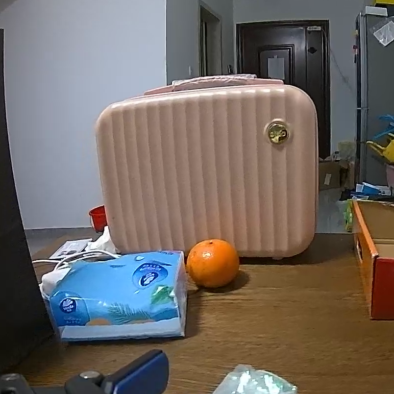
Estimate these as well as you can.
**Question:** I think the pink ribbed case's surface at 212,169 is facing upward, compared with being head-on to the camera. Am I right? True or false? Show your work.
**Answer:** Normal (right, down, forward): [-0.27, 0.24, -0.93]
Result: false

